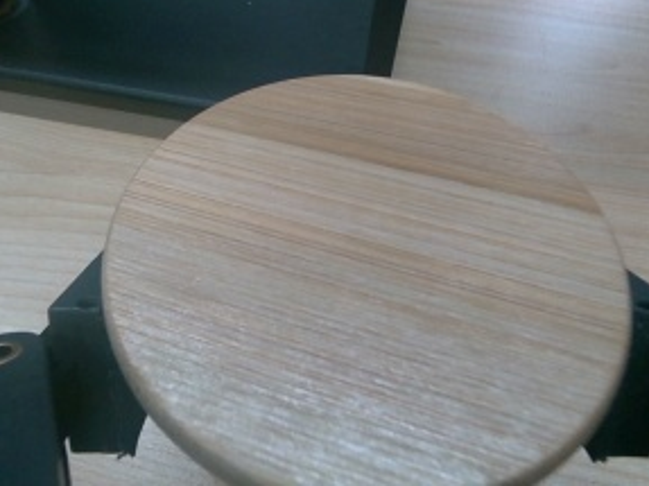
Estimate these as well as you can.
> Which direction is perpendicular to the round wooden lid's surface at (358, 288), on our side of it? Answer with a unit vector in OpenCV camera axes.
[0.06, -0.58, -0.81]
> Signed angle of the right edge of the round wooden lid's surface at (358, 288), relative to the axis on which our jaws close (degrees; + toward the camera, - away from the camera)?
0
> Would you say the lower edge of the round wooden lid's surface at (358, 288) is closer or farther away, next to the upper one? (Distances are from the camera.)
closer
